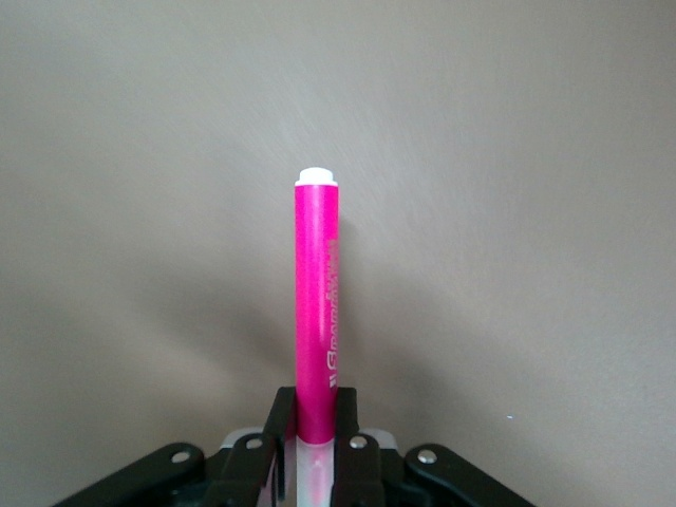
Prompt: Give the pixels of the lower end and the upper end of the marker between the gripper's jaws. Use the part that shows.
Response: x=314, y=506 and x=319, y=168

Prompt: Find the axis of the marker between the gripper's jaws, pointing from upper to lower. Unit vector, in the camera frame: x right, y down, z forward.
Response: (-0.02, 0.99, 0.10)

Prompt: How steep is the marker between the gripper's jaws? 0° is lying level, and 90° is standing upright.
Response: 5°

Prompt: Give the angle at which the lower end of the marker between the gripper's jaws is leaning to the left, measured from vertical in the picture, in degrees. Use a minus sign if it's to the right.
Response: 1

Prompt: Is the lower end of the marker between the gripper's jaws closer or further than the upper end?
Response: further

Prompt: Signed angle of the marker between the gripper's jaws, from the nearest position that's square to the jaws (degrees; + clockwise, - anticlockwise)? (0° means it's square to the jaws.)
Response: 2

